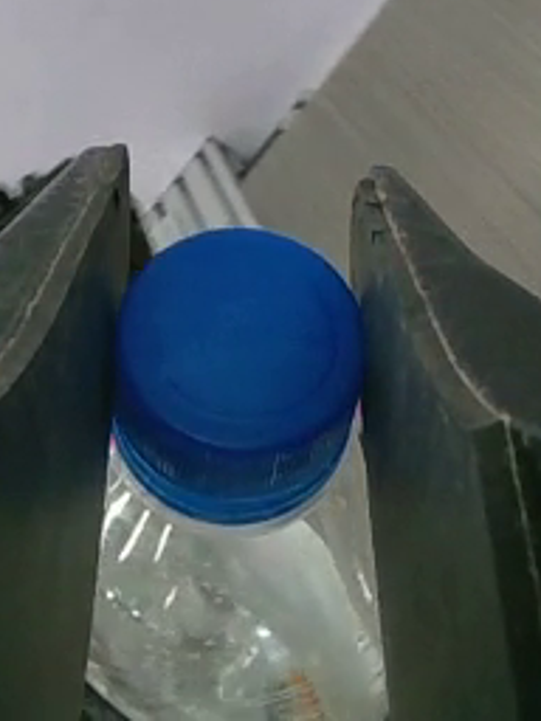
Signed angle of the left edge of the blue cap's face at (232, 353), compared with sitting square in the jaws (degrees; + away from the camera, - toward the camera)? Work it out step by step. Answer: Normal (right, down, forward): (0.07, -0.36, -0.93)
Line between the fingertips: (1.00, 0.01, 0.01)
Result: -3
